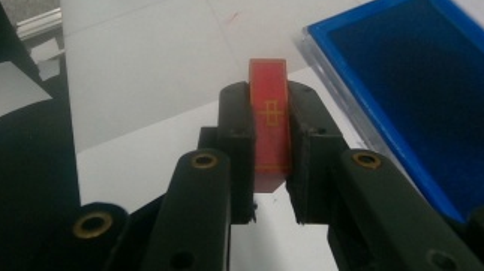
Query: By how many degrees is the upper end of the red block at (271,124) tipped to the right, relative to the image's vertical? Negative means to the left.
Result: -1
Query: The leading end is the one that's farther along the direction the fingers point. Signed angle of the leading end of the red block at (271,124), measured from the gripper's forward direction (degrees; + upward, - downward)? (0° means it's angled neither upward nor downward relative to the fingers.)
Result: 47
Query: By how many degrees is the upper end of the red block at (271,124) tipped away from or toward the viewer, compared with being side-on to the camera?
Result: away by 20 degrees
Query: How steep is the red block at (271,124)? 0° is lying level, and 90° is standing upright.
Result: 5 degrees
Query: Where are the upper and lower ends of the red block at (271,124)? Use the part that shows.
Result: (270,58) and (273,192)
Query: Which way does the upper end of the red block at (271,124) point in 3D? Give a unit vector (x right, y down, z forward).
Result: (0.02, -0.96, 0.29)
